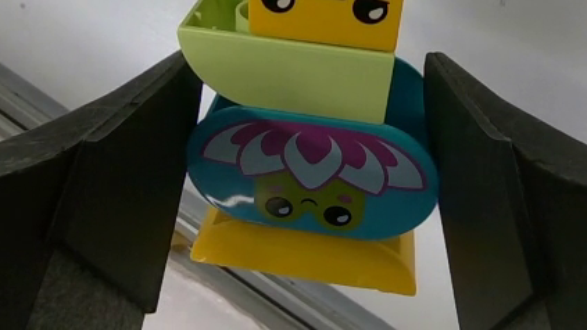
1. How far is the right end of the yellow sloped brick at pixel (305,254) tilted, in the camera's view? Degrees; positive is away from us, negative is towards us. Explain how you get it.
Ends: right (418,272); left (193,236)
Axis, left to right (right, down, forward): x=0.98, y=0.15, z=-0.11
Result: -4
